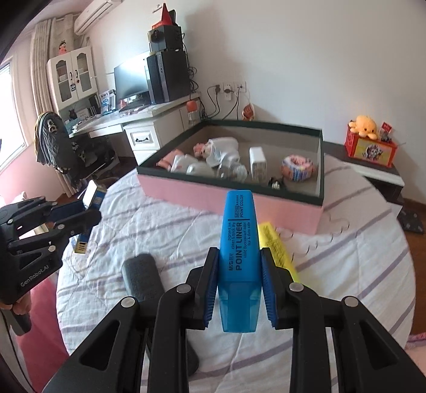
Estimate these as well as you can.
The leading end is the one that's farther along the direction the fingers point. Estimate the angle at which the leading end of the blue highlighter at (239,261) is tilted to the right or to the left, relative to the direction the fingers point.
to the right by 2°

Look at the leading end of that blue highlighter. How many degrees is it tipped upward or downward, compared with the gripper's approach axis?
upward by 34°

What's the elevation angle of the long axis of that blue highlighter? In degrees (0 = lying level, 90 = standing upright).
6°

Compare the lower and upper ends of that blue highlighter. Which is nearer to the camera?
the lower end

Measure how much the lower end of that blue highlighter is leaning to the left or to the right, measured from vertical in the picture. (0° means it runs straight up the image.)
to the left by 1°

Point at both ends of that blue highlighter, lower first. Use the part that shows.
(237,332) and (240,190)

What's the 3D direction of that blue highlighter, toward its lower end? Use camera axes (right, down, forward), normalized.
[-0.11, 0.71, -0.69]

